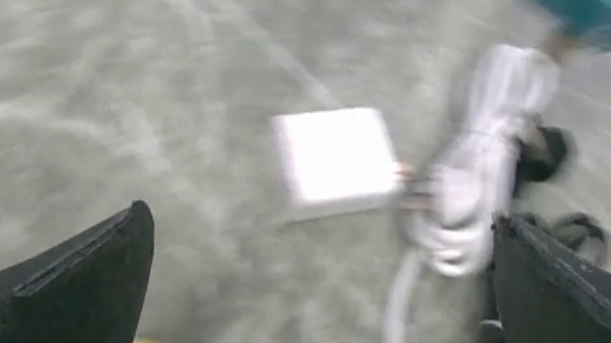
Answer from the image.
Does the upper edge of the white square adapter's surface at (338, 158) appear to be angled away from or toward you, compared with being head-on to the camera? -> Away
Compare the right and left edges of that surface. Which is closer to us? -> Left
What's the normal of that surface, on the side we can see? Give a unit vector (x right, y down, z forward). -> [0.23, -0.42, -0.88]
